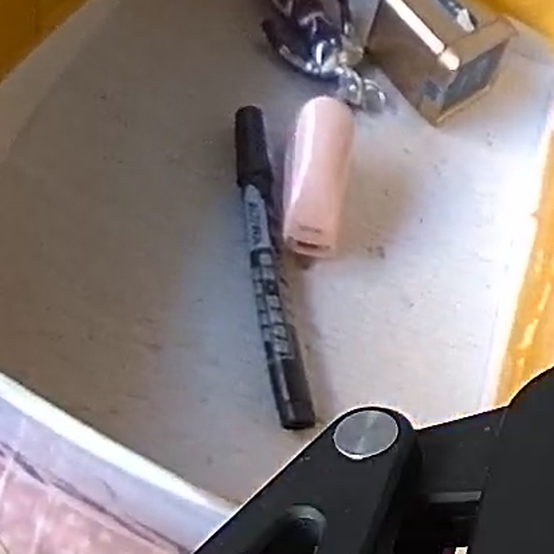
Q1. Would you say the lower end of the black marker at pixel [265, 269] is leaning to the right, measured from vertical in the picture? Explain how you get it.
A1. Ends: lower [298, 429]; upper [247, 106]
Result: yes

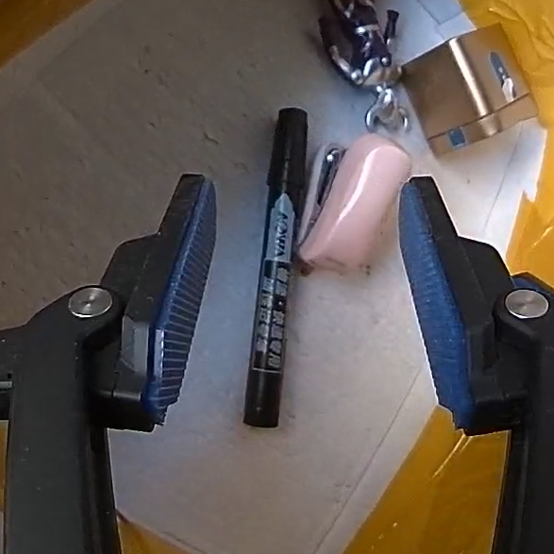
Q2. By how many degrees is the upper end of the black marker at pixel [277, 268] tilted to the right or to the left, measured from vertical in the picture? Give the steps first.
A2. Ends: upper [295, 107]; lower [258, 428]
Result: 7 degrees to the right

